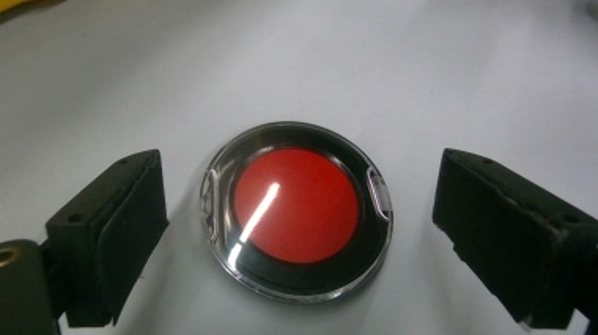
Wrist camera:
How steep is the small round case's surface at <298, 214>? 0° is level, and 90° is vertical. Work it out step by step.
Normal (right, down, forward): [0.18, -0.46, -0.87]
Up: [0.19, -0.48, -0.86]
Result: 2°
